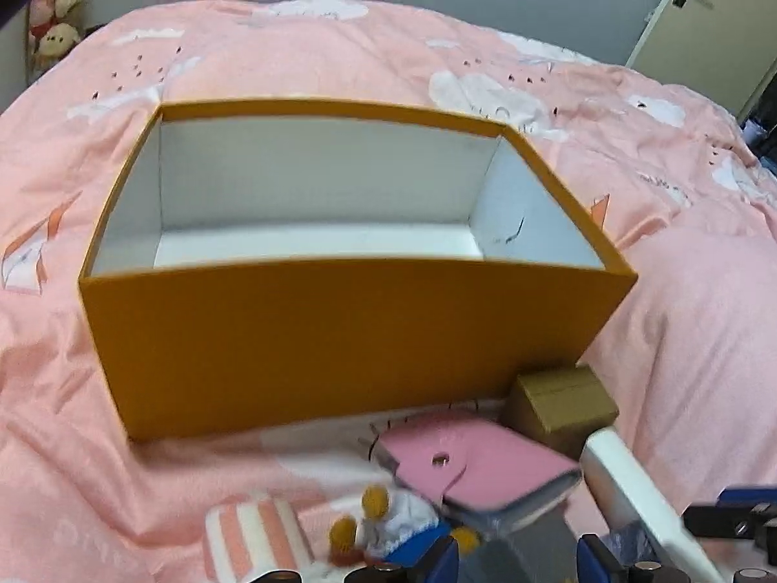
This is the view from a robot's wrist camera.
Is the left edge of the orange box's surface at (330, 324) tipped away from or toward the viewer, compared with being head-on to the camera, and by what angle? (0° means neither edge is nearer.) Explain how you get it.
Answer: Normal (right, down, forward): x=0.22, y=0.65, z=-0.73
Result: 12 deg toward
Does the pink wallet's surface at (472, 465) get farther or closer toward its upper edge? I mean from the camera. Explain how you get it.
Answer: Normal (right, down, forward): x=-0.05, y=-0.97, z=-0.24
Result: farther
